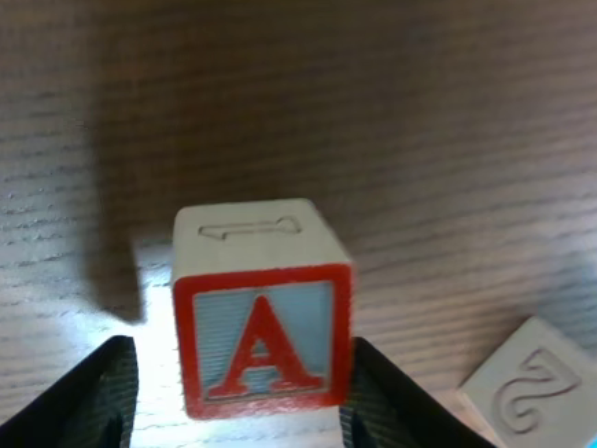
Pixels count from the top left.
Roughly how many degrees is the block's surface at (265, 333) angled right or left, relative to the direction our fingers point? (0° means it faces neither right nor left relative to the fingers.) right by 3 degrees
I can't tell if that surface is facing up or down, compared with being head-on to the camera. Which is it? down
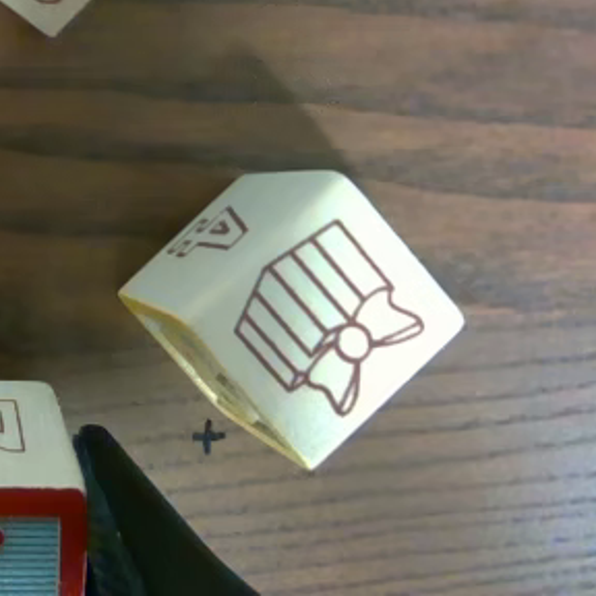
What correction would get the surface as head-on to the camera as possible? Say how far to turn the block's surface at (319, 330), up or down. turn it up by 9 degrees
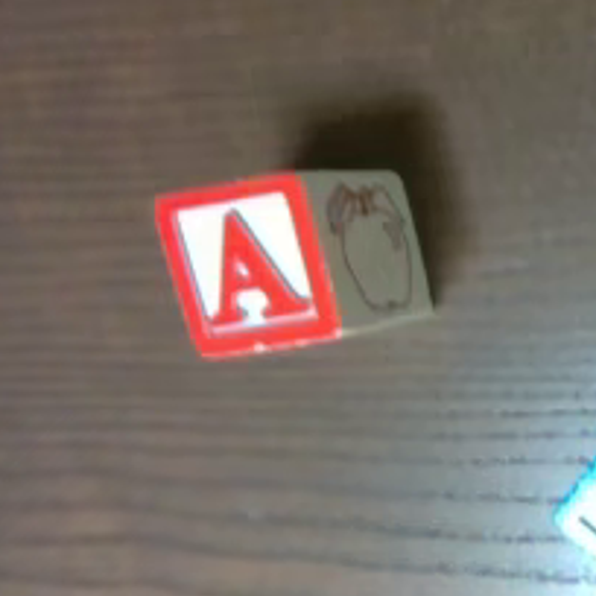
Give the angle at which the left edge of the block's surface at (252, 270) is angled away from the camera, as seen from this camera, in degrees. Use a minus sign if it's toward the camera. 38
